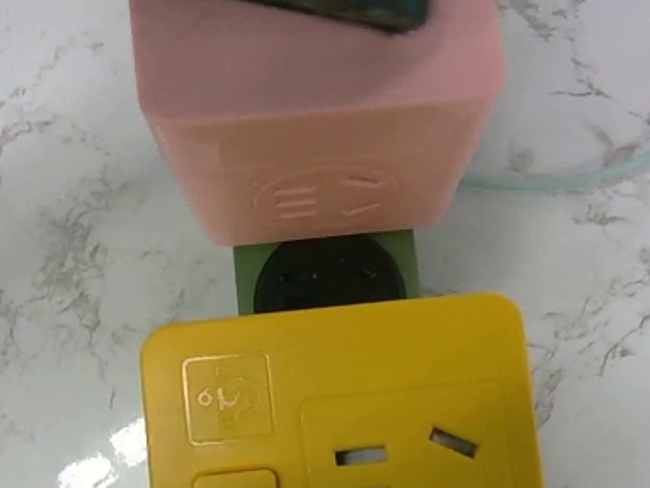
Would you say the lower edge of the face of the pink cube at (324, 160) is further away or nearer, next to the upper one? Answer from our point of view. further away
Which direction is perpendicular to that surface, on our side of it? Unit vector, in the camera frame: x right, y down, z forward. (0.08, 0.90, -0.43)
